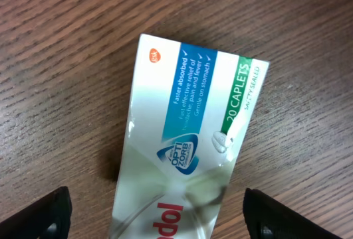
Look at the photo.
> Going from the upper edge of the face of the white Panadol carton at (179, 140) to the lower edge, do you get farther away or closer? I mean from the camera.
Farther away
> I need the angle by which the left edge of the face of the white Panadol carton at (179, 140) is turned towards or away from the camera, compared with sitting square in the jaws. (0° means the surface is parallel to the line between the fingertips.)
3 degrees towards the camera
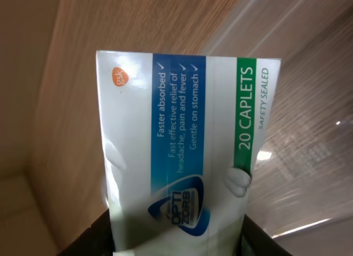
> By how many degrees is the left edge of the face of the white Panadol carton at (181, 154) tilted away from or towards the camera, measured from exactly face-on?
1 degree towards the camera
